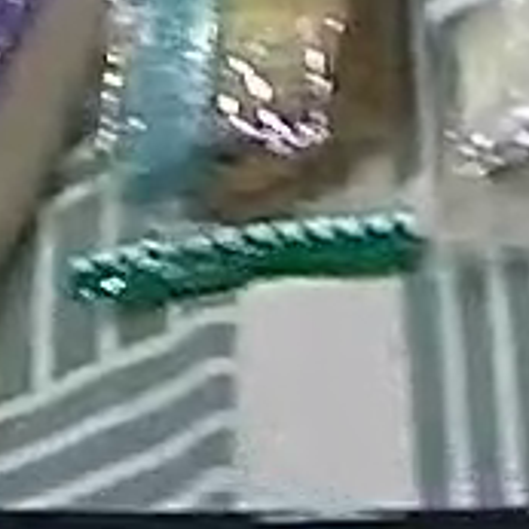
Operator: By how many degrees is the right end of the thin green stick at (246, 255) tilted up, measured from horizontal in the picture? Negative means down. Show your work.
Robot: Ends: right (425, 232); left (67, 274)
Result: 7
